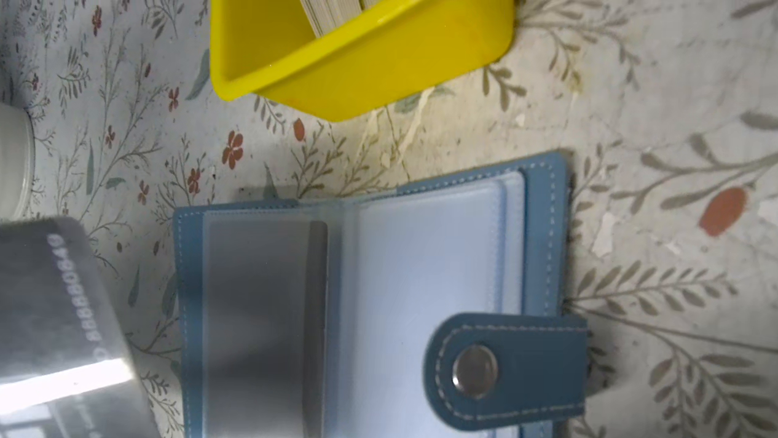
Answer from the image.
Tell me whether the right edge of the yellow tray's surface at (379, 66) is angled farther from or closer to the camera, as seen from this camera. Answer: farther
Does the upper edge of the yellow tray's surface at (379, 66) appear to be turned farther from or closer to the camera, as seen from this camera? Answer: closer
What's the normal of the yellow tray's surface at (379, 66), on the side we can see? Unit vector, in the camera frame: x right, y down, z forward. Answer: [0.11, 0.99, -0.12]
